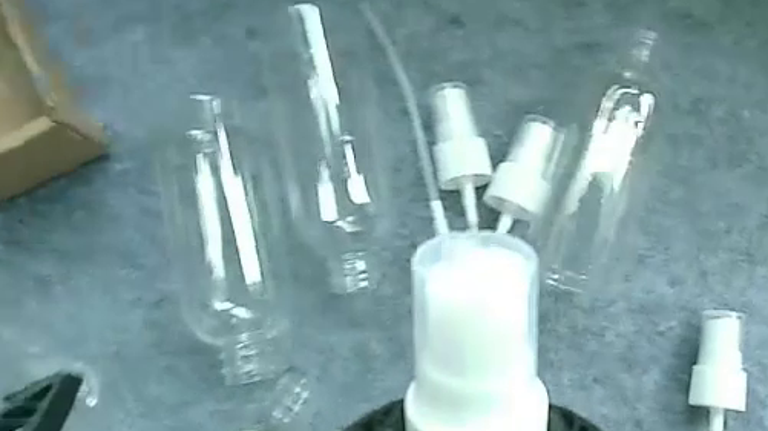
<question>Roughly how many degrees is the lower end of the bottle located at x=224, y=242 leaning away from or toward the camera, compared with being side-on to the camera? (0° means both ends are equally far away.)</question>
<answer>toward by 11 deg</answer>
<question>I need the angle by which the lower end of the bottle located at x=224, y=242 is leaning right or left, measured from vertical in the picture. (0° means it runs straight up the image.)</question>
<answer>right by 10 deg</answer>
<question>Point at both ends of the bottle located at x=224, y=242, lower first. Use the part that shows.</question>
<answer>x=249, y=382 and x=198, y=95</answer>
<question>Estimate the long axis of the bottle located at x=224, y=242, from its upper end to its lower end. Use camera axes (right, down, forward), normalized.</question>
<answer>(0.17, 0.97, -0.20)</answer>
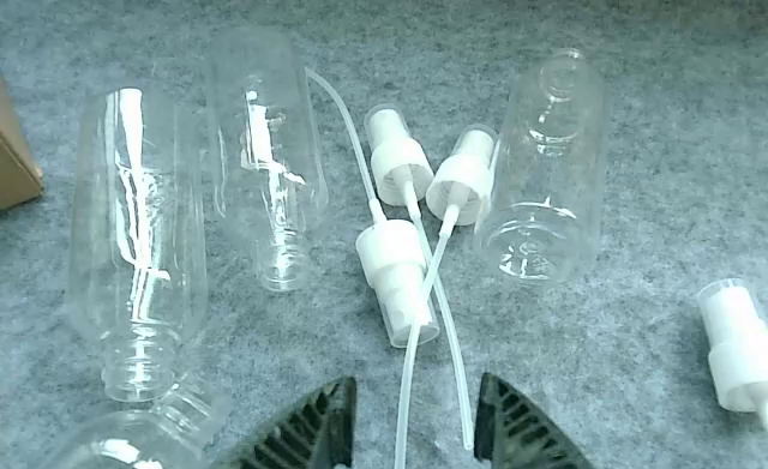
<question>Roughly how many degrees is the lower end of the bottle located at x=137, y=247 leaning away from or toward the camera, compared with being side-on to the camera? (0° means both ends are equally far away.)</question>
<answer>toward by 28 deg</answer>
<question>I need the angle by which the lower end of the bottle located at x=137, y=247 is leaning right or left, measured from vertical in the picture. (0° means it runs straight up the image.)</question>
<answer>left by 1 deg</answer>
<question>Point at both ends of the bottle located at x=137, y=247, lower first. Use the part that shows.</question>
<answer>x=134, y=401 and x=139, y=89</answer>
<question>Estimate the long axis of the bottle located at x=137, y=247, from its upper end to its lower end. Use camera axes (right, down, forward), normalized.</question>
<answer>(0.14, 0.89, -0.44)</answer>
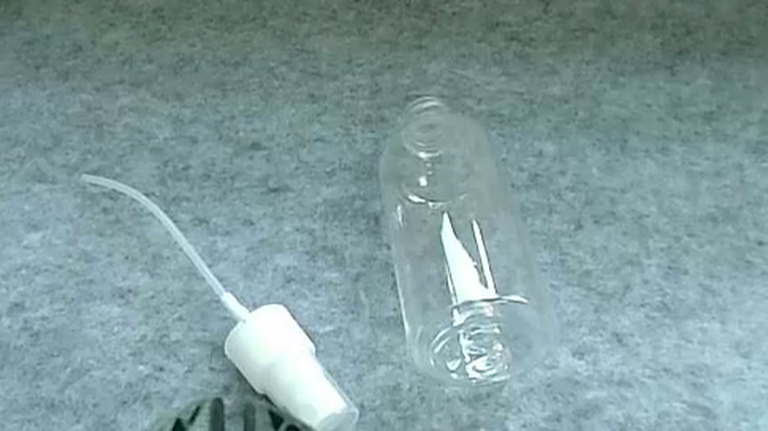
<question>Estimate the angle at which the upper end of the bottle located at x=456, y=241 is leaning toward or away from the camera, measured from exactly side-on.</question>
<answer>away by 44 deg</answer>
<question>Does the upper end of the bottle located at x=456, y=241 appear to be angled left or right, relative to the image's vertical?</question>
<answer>left</answer>
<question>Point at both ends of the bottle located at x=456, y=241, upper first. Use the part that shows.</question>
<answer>x=424, y=97 and x=489, y=384</answer>
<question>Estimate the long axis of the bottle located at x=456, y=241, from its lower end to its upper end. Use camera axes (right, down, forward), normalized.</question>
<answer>(-0.10, -0.70, 0.70)</answer>
